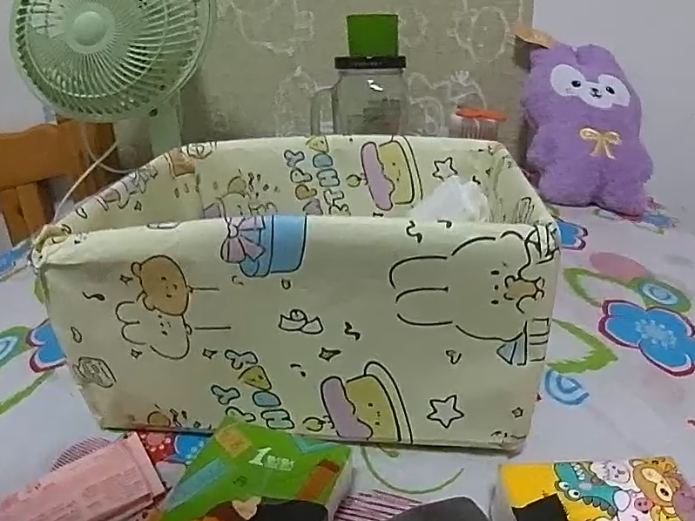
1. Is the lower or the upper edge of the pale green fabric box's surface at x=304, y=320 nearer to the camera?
The upper edge.
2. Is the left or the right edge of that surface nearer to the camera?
The right edge.
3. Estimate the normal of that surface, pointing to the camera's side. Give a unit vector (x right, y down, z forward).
[-0.09, 0.42, -0.90]
